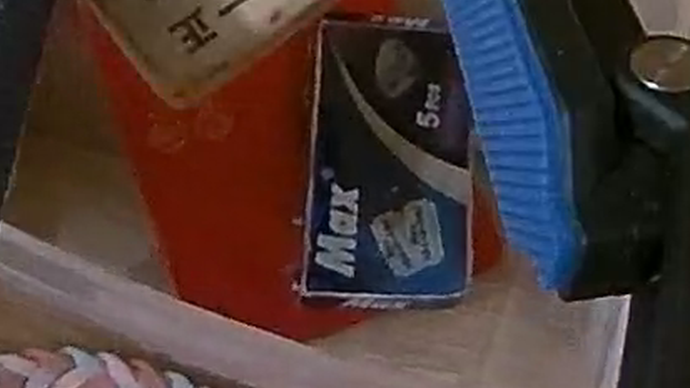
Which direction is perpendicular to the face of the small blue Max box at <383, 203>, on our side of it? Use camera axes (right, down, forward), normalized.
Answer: [0.16, -0.11, -0.98]
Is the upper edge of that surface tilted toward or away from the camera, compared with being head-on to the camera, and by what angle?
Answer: 6 degrees away from the camera
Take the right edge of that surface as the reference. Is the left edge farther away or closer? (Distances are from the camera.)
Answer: closer
